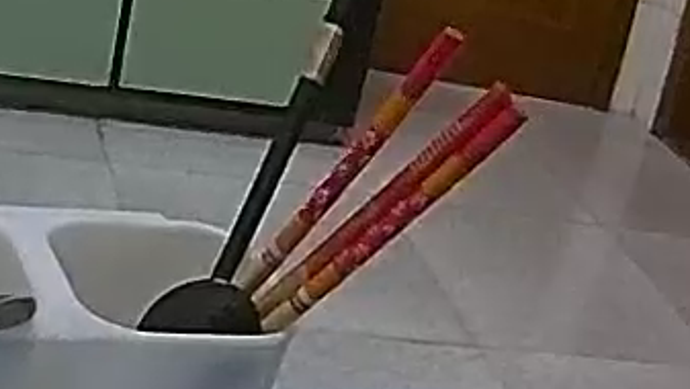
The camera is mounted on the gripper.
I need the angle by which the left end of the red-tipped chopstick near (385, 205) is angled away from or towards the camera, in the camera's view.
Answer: away by 23°
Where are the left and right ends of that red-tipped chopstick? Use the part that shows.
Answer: (262, 320) and (505, 87)
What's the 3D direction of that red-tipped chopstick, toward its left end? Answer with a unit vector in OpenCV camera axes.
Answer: [-0.67, 0.63, 0.40]
